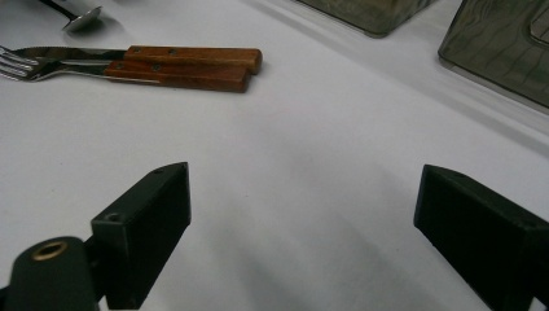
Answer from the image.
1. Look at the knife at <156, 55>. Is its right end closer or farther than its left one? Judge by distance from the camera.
closer
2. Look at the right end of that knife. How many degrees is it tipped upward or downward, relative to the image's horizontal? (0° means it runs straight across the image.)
1 degree down
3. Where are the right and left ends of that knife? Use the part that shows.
<262, 57> and <15, 52>
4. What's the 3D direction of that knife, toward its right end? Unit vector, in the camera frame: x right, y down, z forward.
(0.97, 0.09, -0.21)
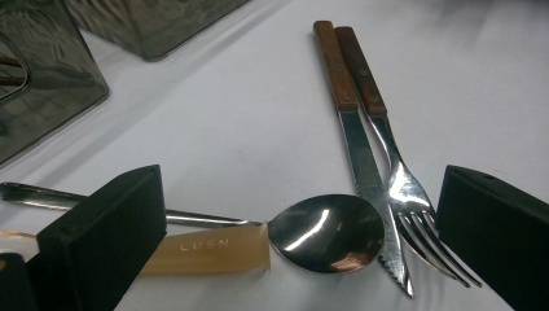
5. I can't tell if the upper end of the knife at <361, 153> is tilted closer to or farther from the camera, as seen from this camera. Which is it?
farther
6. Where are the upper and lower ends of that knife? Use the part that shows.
<318, 21> and <408, 298>
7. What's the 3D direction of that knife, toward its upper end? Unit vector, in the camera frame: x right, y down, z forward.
(-0.10, -0.84, 0.54)
